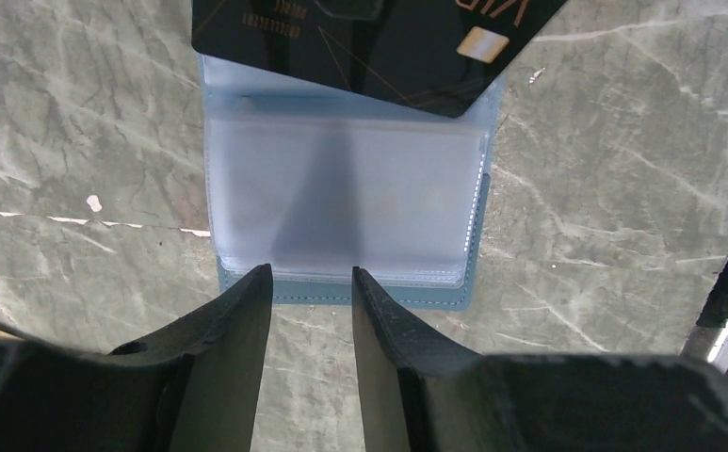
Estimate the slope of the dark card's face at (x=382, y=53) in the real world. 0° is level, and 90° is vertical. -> 38 degrees
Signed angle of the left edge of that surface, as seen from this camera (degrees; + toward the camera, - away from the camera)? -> 0
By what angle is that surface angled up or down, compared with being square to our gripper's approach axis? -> down by 9 degrees
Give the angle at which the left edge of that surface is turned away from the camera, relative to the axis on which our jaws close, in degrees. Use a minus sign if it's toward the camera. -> 4
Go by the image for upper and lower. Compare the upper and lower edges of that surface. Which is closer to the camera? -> upper
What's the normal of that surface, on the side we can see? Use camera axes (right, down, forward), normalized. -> x=-0.04, y=0.86, z=-0.51
